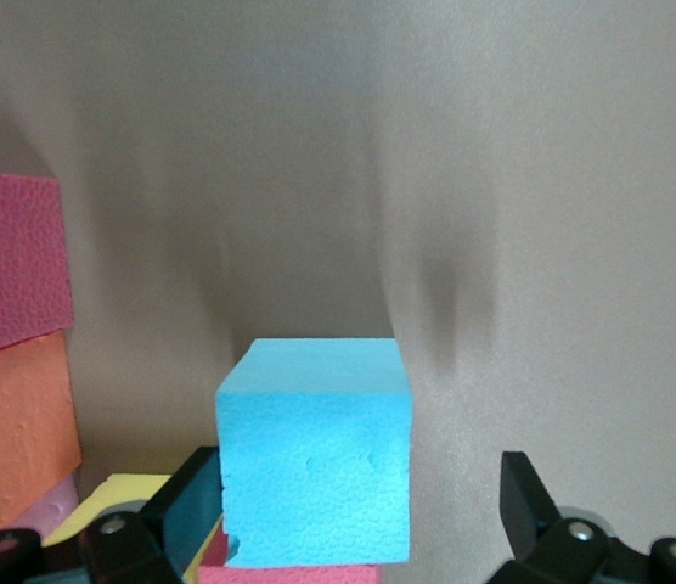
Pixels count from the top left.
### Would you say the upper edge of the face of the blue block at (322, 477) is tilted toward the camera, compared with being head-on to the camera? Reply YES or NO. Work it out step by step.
Normal (right, down, forward): x=-0.09, y=0.13, z=-0.99
Result: YES

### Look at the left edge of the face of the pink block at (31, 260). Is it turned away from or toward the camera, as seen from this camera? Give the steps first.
Normal (right, down, forward): x=0.99, y=0.01, z=-0.12
Result: Toward

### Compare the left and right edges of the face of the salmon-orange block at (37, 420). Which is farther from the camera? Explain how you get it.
Normal (right, down, forward): x=0.99, y=0.00, z=-0.12
Result: Right

